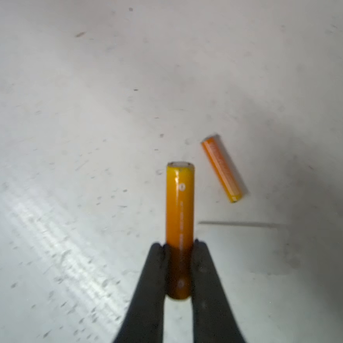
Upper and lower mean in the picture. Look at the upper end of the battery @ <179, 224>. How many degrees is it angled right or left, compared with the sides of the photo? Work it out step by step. Ends: upper <181, 162>; lower <178, 299>
Result: right by 1°
